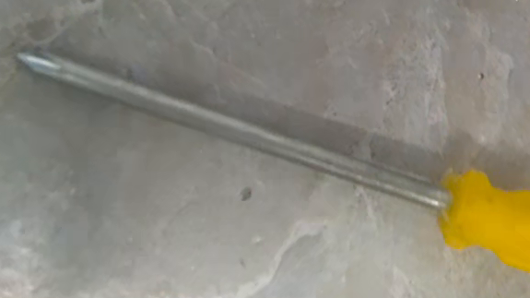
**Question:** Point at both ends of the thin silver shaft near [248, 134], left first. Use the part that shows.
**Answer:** [17, 55] and [450, 203]

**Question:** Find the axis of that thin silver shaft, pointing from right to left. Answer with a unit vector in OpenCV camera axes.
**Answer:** (-0.93, -0.32, -0.18)

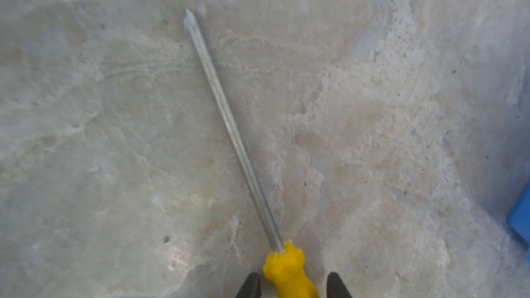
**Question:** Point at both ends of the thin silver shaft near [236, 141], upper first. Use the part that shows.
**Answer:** [186, 8] and [279, 253]

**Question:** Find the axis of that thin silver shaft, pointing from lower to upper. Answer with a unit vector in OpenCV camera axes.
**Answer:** (-0.36, -0.93, -0.05)

